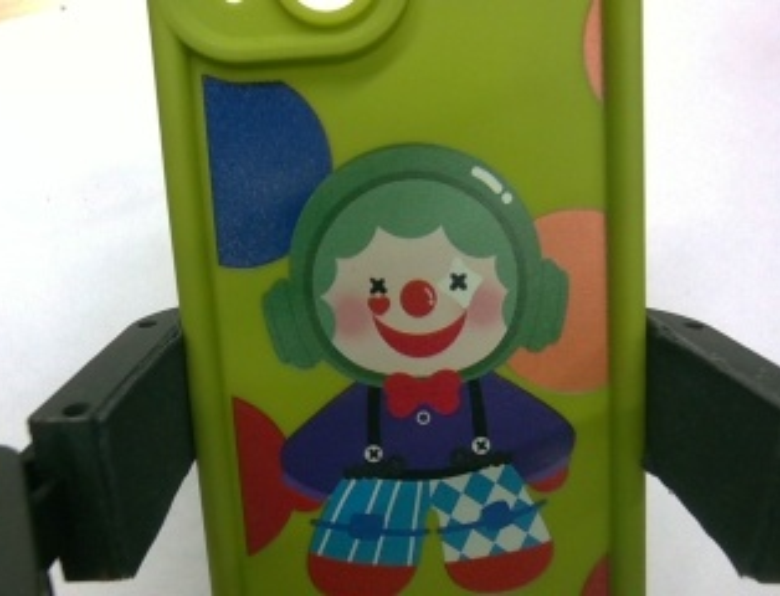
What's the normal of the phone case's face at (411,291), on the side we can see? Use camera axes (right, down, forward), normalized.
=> (0.06, 0.13, -0.99)
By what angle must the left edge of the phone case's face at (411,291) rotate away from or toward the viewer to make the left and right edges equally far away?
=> Turn it 6° away from the viewer.
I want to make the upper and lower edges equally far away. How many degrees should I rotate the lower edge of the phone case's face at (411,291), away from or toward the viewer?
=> Turn it 7° toward the viewer.
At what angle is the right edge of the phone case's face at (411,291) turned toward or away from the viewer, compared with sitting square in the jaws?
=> 1° away.
